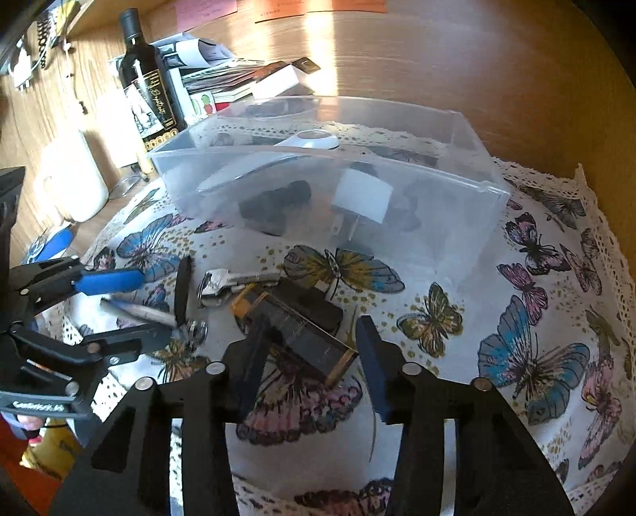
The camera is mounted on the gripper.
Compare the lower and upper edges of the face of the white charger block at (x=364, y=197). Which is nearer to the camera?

upper

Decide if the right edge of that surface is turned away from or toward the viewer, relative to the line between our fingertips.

toward

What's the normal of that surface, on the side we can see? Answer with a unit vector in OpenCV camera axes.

x=-0.34, y=0.78, z=-0.53

